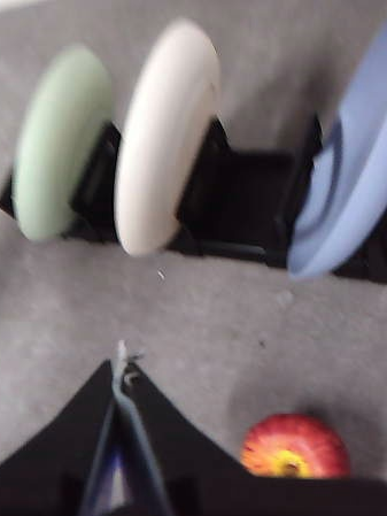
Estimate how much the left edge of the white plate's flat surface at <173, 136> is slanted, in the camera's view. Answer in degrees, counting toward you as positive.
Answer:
68
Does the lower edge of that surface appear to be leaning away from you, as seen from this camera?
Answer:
Yep.
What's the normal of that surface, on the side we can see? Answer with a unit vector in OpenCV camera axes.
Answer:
(0.91, 0.30, -0.28)
